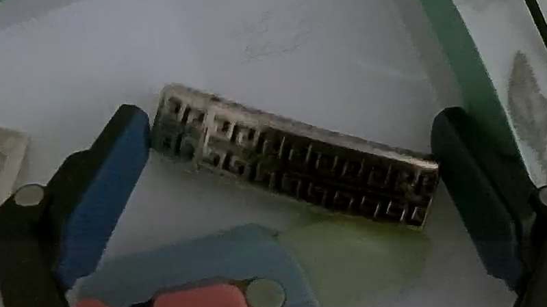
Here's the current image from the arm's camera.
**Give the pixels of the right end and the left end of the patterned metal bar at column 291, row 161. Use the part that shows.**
column 433, row 197 and column 152, row 112

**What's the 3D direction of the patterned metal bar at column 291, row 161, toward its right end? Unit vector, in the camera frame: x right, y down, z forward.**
(0.95, 0.30, -0.12)

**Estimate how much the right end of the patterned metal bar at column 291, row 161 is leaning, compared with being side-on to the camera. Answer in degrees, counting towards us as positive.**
5

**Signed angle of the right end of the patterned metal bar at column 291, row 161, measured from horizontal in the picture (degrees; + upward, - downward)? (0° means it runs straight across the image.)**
-17

